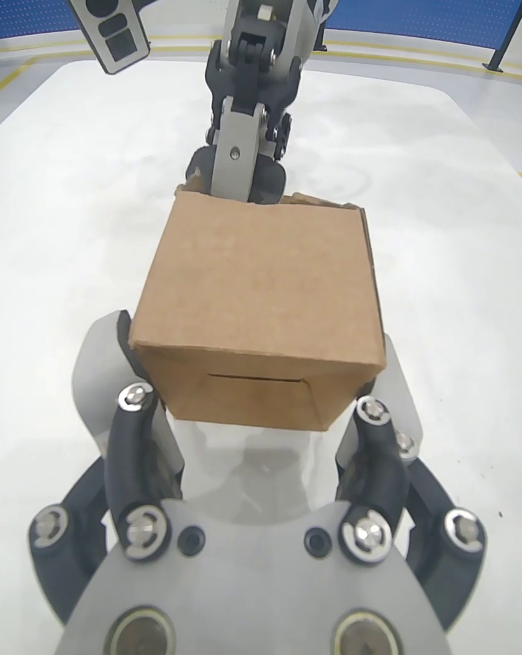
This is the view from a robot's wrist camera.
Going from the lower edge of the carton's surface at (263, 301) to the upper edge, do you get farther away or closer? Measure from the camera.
Farther away

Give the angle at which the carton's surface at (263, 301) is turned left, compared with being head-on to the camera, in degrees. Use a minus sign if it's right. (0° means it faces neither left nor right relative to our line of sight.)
-5

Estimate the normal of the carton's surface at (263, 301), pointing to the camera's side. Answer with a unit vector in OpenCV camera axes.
[0.06, -0.53, -0.84]

